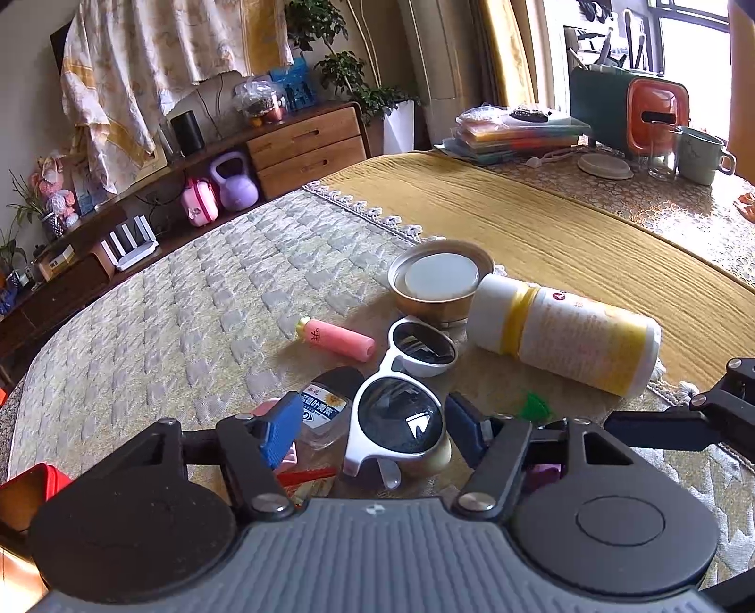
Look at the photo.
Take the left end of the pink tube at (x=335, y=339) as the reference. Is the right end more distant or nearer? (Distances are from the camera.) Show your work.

Ends: right (x=374, y=352); left (x=296, y=325)
Axis, left to right (right, down, forward): x=0.85, y=0.23, z=-0.47
Result: nearer

